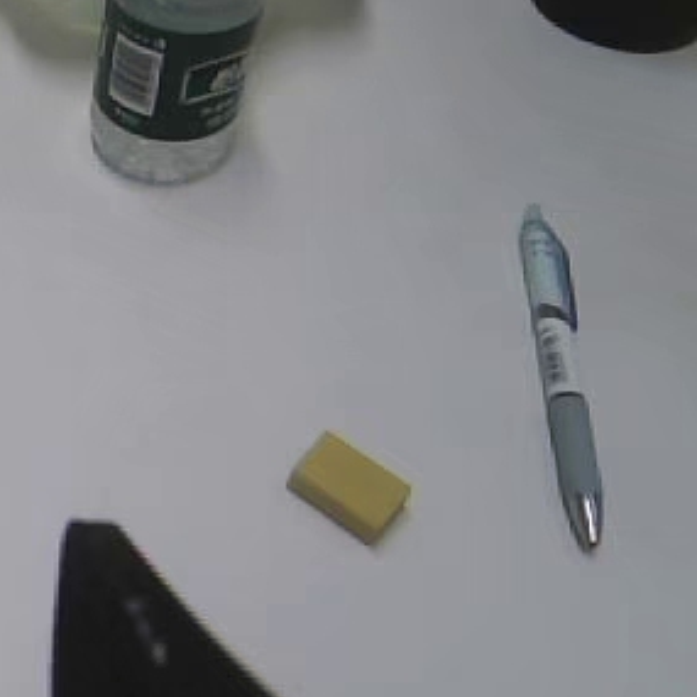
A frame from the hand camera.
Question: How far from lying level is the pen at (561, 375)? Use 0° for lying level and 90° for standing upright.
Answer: 0 deg

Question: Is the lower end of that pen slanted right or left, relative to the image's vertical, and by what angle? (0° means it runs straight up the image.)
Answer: right by 9 deg

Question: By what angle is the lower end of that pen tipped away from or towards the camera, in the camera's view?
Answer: towards by 38 deg

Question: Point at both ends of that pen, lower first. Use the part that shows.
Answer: (588, 551) and (536, 205)

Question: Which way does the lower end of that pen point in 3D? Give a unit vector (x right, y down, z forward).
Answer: [0.00, 0.78, -0.63]

